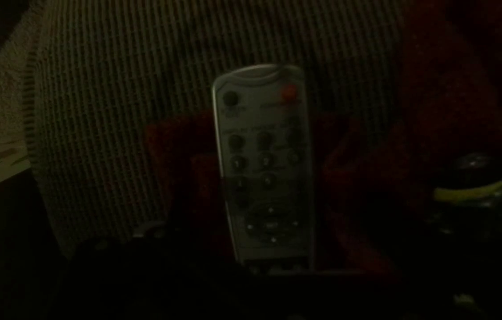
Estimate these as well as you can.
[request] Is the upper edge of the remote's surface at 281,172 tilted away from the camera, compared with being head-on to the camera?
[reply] No
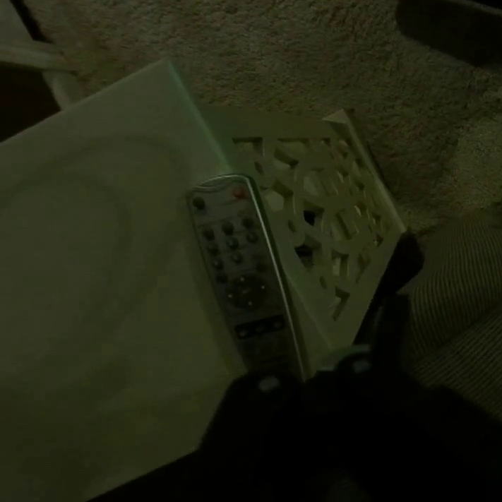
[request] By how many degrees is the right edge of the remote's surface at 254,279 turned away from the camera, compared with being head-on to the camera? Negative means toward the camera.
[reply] -20
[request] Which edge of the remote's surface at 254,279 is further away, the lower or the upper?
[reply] Lower
